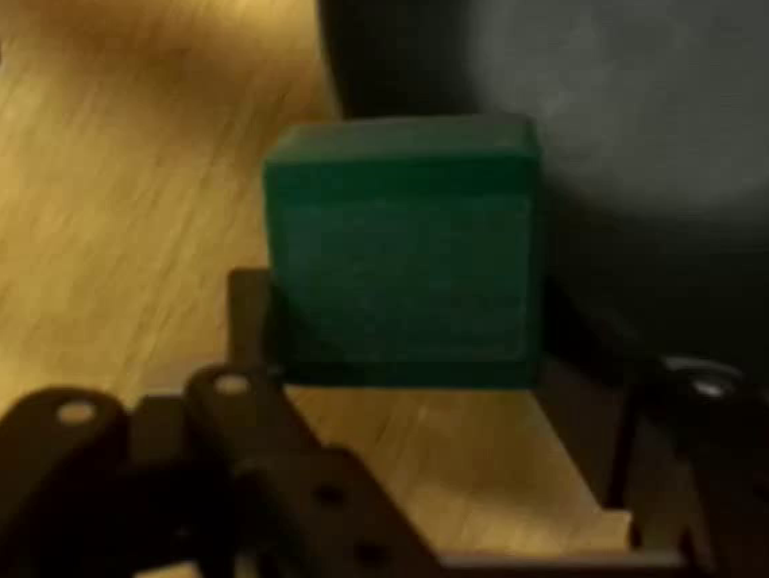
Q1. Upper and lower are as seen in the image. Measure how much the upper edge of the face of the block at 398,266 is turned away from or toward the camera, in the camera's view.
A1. toward by 11°

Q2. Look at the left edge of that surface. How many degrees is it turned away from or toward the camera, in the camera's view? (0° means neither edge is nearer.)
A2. away by 2°

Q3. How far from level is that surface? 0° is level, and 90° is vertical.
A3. 14°

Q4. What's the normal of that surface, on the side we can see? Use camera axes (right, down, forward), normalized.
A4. [-0.04, 0.21, -0.98]

